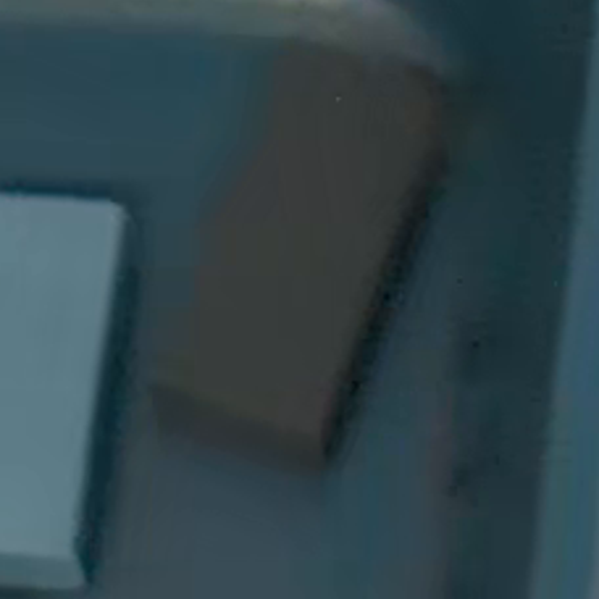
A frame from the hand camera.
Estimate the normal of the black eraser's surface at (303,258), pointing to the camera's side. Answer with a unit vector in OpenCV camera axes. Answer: [-0.10, -0.56, -0.82]
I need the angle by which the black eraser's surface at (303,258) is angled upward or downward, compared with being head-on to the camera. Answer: 35° upward
